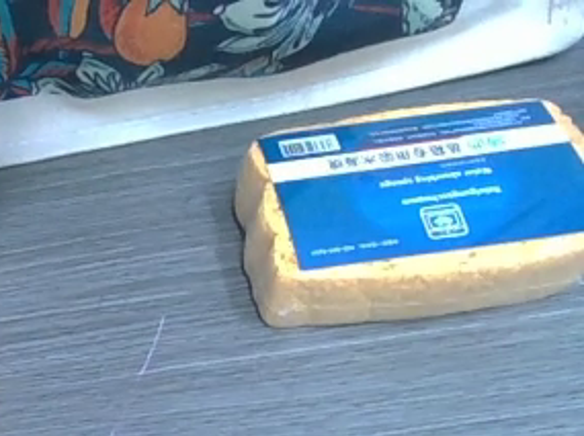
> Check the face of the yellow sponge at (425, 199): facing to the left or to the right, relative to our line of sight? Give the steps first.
Normal (right, down, forward): [0.23, -0.64, -0.74]
Result: Right.
